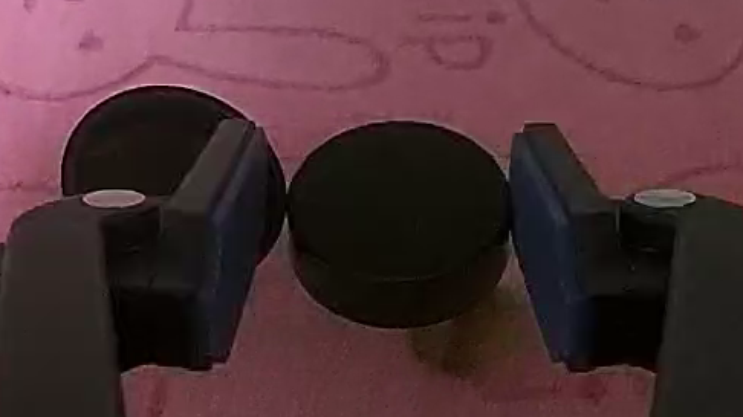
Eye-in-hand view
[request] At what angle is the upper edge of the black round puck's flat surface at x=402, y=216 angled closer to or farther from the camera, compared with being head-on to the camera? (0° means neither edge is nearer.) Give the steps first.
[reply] Normal (right, down, forward): [0.00, -0.64, -0.77]
Result: 39° farther from the camera
